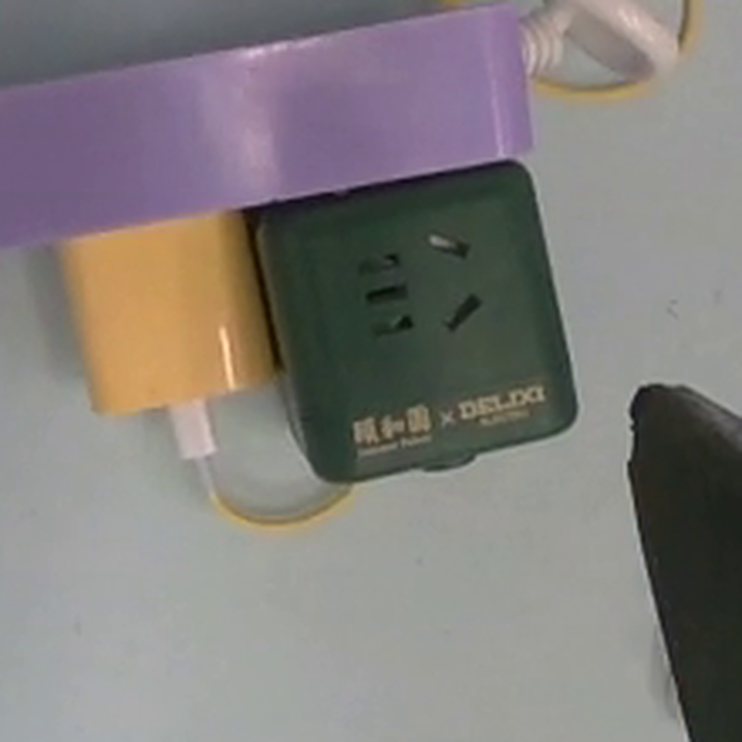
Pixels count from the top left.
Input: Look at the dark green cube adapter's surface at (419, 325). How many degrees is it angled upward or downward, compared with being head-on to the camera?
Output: downward by 3°
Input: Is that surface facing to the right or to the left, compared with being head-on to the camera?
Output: to the right
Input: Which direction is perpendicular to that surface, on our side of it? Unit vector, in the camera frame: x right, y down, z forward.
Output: x=0.19, y=0.08, z=-0.98
